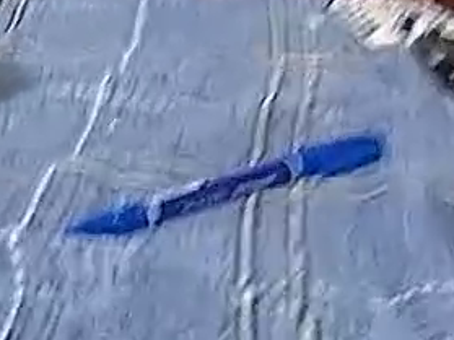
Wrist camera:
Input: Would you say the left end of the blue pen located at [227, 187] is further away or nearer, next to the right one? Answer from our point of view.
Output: nearer
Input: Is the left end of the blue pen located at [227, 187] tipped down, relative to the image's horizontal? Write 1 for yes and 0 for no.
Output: 1
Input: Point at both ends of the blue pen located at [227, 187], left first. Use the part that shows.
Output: [70, 240] and [385, 143]
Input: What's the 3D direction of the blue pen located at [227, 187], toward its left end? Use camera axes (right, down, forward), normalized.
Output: x=-0.76, y=0.25, z=-0.60
